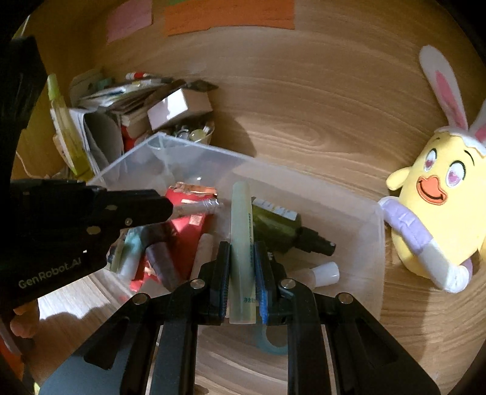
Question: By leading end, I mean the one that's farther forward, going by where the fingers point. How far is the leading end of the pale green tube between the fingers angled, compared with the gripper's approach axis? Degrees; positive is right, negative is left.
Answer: 0

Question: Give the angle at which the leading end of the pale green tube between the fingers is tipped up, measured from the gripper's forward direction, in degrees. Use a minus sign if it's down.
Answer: 35

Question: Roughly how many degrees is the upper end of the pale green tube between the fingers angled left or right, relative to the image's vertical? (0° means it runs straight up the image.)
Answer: 0 degrees.

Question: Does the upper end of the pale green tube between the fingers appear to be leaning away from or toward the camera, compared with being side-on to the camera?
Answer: Away from the camera.

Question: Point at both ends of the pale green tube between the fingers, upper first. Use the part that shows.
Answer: (x=240, y=181) and (x=241, y=323)

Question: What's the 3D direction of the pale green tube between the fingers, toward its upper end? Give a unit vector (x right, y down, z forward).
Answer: [-0.01, -0.75, 0.66]

